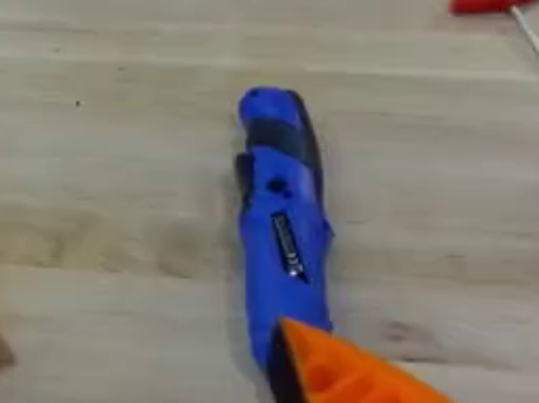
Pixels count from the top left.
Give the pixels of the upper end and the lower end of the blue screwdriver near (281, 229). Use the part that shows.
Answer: (273, 85) and (289, 369)
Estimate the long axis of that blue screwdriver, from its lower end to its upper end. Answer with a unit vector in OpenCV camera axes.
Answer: (-0.05, -0.80, 0.60)
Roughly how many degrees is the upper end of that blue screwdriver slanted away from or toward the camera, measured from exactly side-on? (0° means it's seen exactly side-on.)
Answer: away by 36°
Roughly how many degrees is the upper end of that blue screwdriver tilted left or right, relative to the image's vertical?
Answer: left by 3°
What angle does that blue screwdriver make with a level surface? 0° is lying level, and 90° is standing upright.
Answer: 2°
